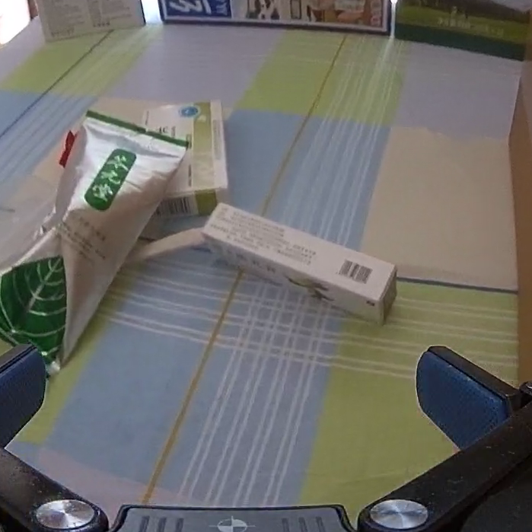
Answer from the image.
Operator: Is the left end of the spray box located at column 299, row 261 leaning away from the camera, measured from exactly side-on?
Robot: yep
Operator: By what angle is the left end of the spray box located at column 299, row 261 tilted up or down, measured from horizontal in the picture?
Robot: 23° up
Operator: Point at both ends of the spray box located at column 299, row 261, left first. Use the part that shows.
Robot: column 206, row 221 and column 393, row 299
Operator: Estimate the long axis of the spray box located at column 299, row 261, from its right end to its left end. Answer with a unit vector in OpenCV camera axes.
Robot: (-0.85, -0.37, 0.37)
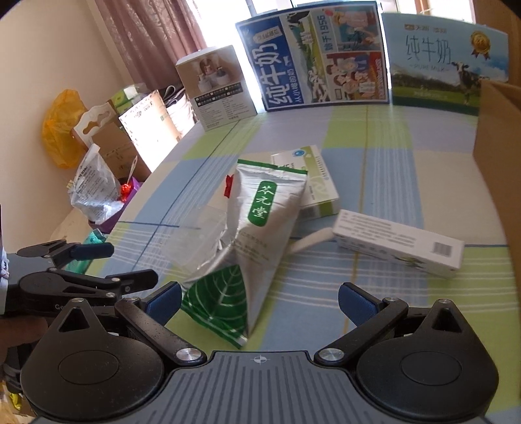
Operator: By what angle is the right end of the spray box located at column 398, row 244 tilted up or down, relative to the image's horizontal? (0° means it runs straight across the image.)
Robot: 18° down
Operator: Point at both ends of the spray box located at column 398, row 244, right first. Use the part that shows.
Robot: column 461, row 264 and column 334, row 224
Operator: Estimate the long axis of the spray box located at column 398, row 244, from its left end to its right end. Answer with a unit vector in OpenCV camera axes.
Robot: (0.78, 0.24, -0.58)
